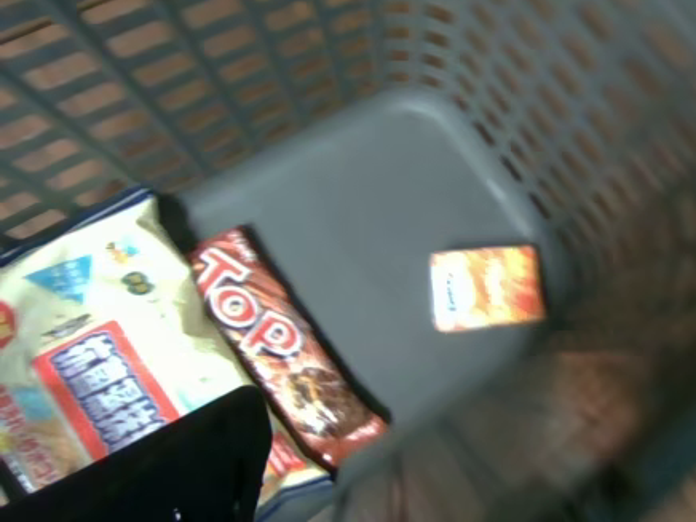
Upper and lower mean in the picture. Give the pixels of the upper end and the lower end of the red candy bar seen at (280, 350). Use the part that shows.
(209, 239) and (350, 457)
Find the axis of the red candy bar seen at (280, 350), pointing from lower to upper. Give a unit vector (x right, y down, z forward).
[-0.53, -0.81, 0.25]
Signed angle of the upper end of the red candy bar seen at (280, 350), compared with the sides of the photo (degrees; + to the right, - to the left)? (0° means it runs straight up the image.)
-33
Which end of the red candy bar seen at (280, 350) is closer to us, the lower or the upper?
The lower end.
